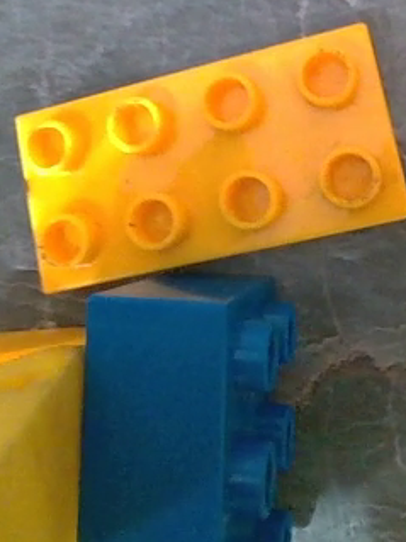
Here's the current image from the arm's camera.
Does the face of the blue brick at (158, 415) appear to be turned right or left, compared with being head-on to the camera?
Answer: Left.
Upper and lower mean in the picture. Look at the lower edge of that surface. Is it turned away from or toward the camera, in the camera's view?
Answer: Away.
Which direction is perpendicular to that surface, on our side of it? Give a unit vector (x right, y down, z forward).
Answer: (-0.26, 0.08, -0.96)
